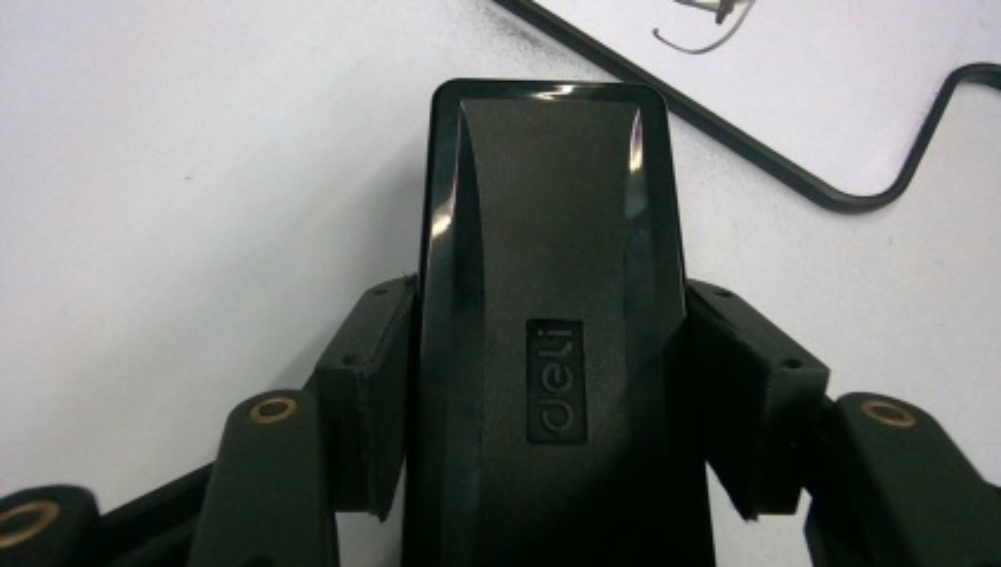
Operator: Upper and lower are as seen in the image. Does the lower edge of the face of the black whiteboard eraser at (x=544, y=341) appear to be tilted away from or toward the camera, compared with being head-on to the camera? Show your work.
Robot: Normal (right, down, forward): x=0.03, y=-0.30, z=-0.95
Result: toward the camera
